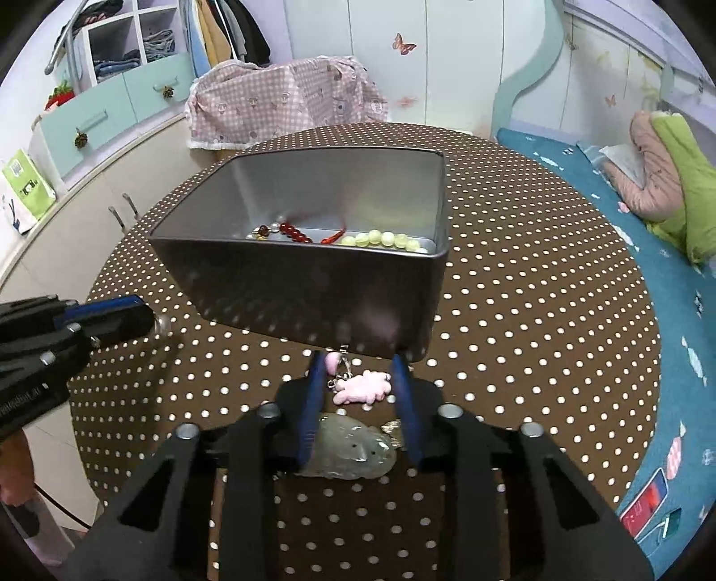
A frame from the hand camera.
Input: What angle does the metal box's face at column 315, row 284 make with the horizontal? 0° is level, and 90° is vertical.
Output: 89°
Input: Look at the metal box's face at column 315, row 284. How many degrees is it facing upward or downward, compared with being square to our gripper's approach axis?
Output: 35° downward
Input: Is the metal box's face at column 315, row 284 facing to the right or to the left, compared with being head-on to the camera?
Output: To the left
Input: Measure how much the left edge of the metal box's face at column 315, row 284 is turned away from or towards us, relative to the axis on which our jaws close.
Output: 13° away from us
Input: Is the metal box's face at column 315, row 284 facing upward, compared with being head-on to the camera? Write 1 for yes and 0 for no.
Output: 0
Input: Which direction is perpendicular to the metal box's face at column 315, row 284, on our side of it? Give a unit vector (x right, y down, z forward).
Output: x=-0.23, y=0.74, z=-0.63
